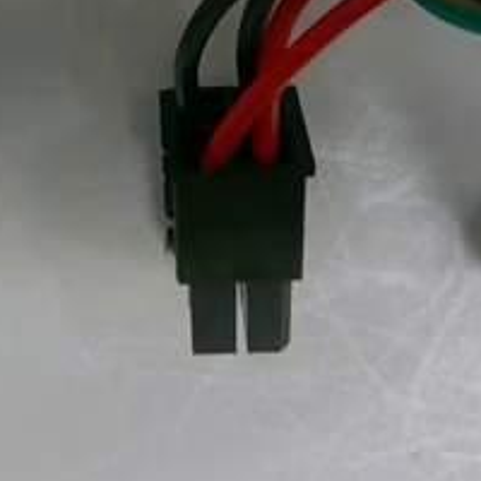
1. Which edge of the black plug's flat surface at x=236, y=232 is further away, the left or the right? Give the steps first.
Normal (right, down, forward): [0.13, 0.65, -0.75]
Result: The right edge
